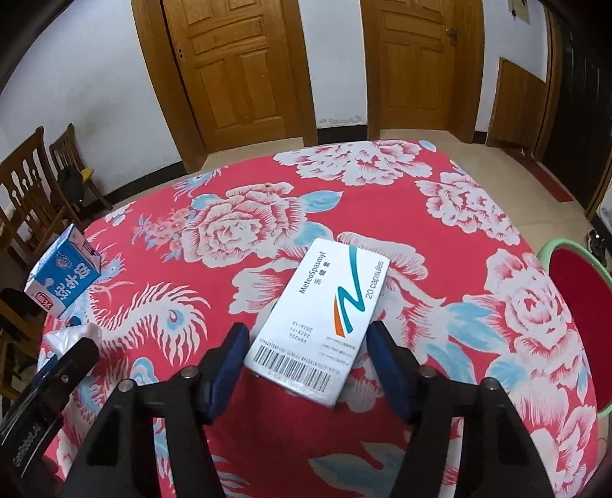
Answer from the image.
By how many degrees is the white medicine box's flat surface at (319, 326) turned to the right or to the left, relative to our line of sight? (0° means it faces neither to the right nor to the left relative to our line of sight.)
2 degrees left
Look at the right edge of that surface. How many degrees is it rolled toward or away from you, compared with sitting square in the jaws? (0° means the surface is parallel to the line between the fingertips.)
5 degrees toward
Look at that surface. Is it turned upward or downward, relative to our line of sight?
Up
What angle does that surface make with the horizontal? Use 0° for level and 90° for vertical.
3 degrees
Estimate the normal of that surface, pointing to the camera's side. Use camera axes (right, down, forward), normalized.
(-0.09, -0.63, -0.77)
